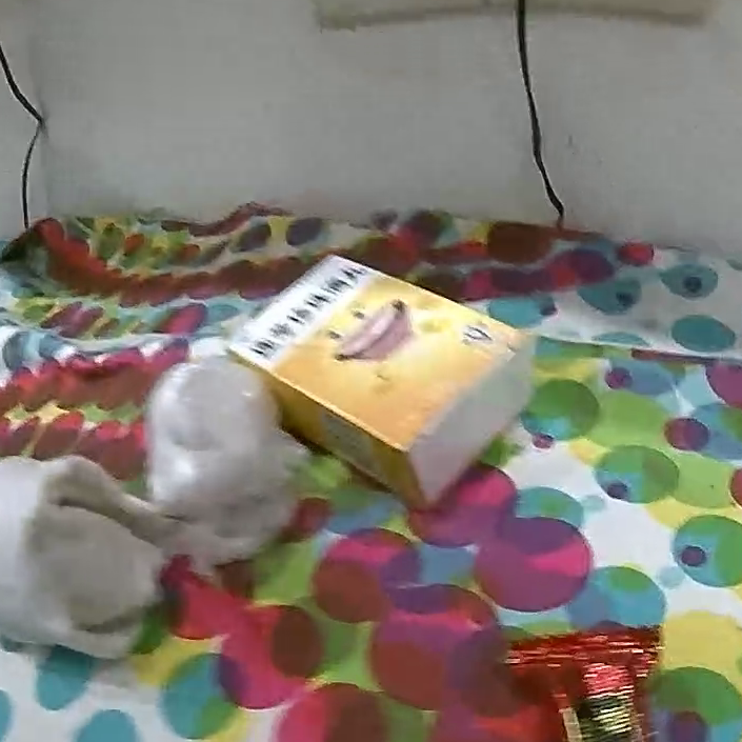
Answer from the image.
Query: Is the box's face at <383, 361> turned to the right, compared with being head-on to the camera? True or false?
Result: false
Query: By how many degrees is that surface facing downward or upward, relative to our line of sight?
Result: 45° up
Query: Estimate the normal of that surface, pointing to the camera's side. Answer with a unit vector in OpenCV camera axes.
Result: x=-0.26, y=-0.68, z=-0.68
